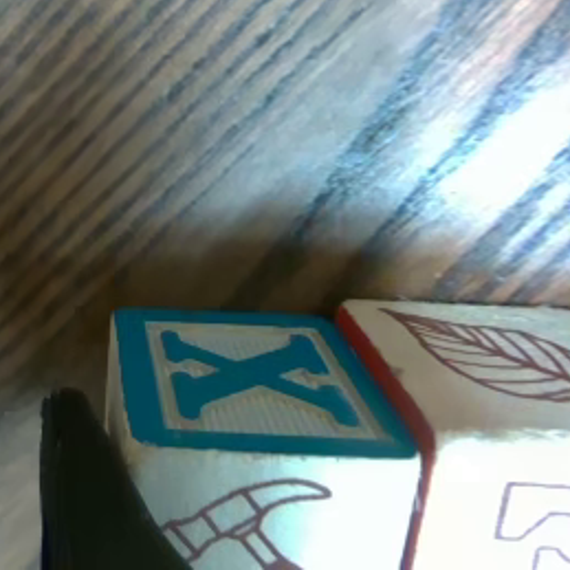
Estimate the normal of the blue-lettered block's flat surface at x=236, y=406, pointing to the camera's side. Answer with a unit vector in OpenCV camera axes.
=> x=0.17, y=-0.89, z=-0.43
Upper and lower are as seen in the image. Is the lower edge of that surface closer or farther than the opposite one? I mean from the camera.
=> Closer.
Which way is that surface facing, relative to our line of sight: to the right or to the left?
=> Right.
